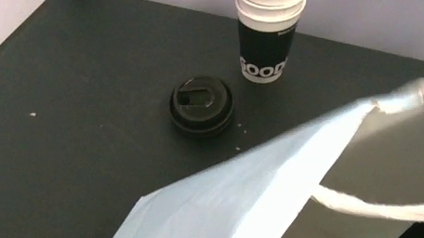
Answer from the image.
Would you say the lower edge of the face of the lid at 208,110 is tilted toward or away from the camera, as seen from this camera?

toward the camera

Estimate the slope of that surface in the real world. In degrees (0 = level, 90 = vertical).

11°

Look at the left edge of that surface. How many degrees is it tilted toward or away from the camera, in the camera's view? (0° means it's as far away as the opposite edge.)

away from the camera by 5°

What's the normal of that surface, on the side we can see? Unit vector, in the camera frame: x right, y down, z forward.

[-0.07, -0.53, -0.85]

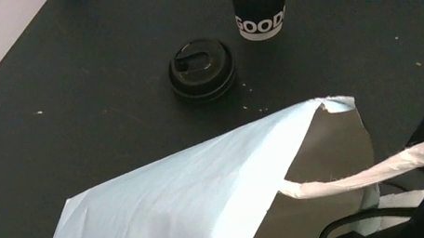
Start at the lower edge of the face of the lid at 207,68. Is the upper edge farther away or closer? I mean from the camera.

farther away

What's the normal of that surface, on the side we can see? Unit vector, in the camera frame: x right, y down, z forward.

[-0.23, -0.52, -0.82]

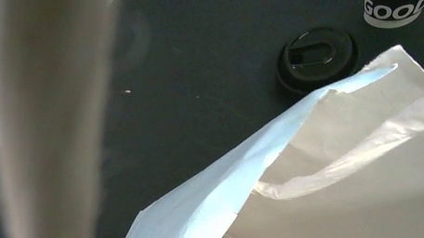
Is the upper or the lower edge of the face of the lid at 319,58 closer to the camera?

the lower edge

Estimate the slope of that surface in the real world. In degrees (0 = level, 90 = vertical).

12°

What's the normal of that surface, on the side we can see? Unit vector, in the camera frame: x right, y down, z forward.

[-0.24, -0.48, -0.84]

